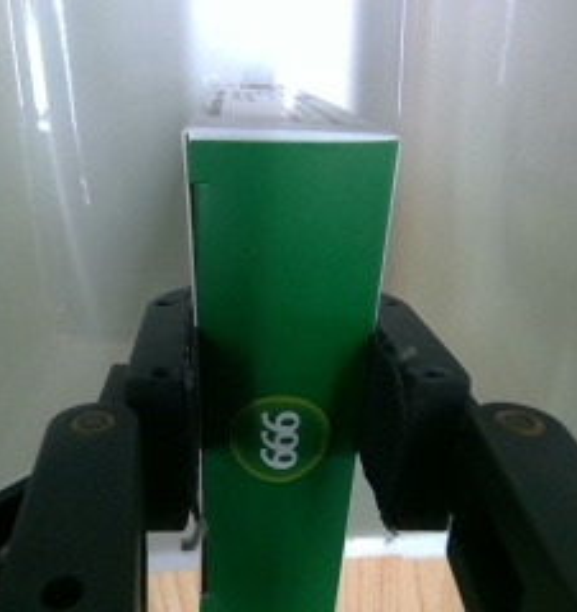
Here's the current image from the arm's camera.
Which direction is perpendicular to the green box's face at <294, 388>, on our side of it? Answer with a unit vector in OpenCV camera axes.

(0.13, 0.34, -0.93)

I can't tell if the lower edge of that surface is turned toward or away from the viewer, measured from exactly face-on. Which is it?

Away

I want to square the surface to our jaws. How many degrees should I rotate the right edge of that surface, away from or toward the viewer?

Turn it toward the viewer by 1 degree

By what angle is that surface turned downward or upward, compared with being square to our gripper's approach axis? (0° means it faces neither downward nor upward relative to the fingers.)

Down by 2 degrees

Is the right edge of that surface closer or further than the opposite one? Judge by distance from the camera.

Further

